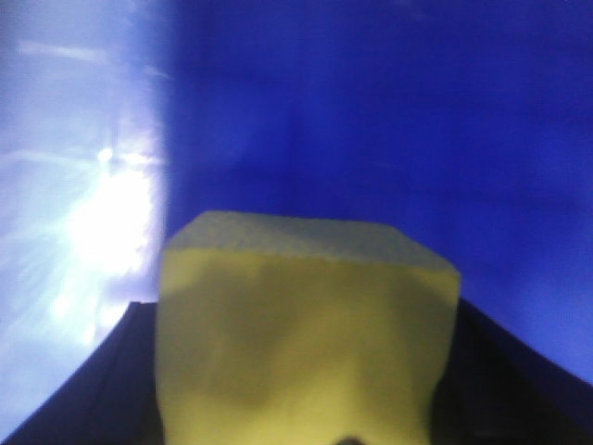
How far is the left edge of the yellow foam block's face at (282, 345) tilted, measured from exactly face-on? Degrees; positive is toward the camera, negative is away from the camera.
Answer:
0
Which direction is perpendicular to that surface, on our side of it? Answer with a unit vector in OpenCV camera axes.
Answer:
[0.04, -0.03, -1.00]
